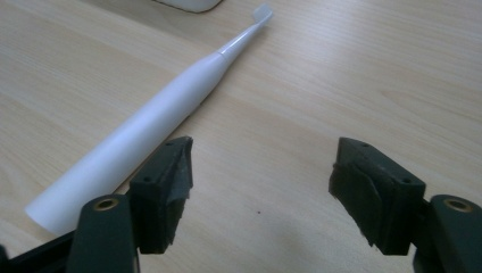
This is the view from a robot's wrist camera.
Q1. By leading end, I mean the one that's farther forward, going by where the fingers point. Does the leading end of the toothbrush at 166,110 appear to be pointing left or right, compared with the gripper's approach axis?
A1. Right

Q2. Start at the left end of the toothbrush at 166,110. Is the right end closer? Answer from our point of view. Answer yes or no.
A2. No

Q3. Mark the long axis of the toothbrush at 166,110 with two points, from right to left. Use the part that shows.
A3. 273,12 and 41,226

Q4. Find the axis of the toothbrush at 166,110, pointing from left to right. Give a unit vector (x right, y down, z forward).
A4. (0.58, -0.70, 0.43)

